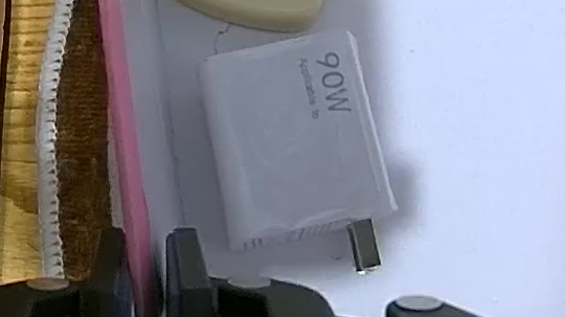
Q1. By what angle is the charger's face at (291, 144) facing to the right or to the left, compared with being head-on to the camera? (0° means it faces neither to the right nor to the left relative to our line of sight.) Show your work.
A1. Normal (right, down, forward): (0.05, -0.21, -0.98)
Result: 3° right

